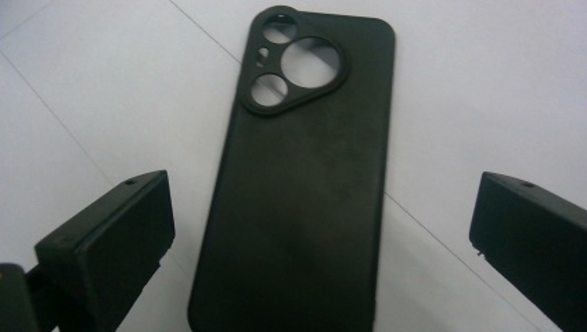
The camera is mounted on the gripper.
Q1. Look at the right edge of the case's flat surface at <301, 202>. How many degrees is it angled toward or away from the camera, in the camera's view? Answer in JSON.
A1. {"direction": "toward", "degrees": 2}

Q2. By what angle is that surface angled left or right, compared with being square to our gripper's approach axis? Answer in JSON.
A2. {"direction": "left", "degrees": 4}

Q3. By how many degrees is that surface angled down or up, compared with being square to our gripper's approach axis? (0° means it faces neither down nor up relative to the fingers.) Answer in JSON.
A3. {"direction": "up", "degrees": 31}

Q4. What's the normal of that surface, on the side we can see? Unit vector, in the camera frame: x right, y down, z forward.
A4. x=-0.05, y=-0.23, z=-0.97

